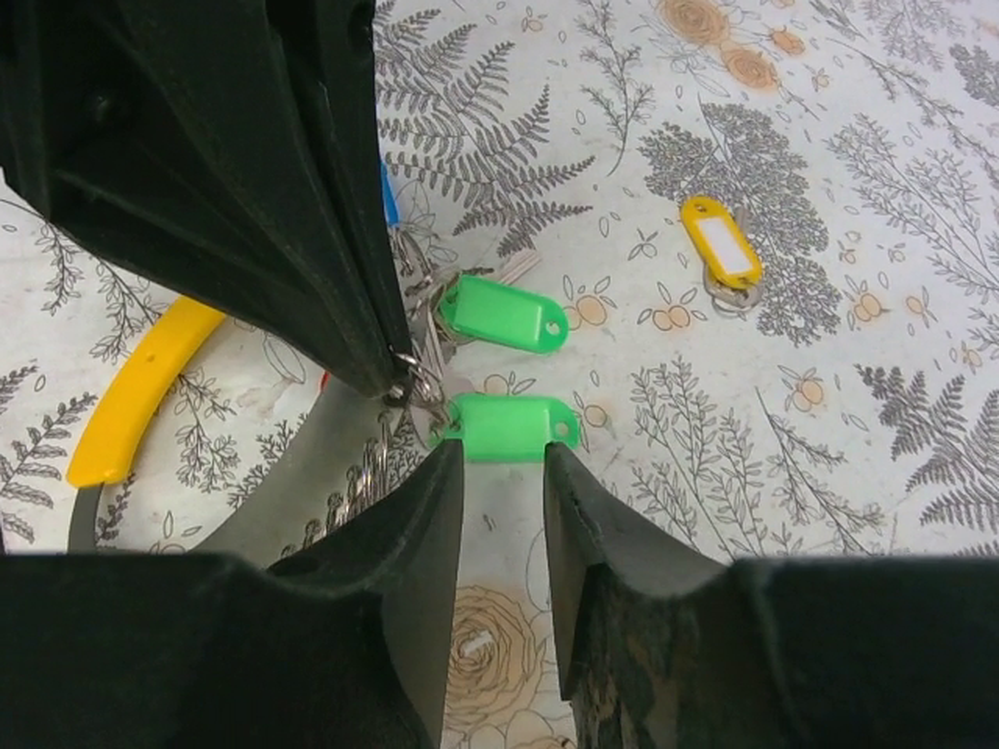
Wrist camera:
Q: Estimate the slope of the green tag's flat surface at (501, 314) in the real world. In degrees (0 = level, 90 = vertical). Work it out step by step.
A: Normal (right, down, forward): [0.19, -0.34, -0.92]
Up: [0.20, -0.39, -0.90]
Result: 4 degrees.
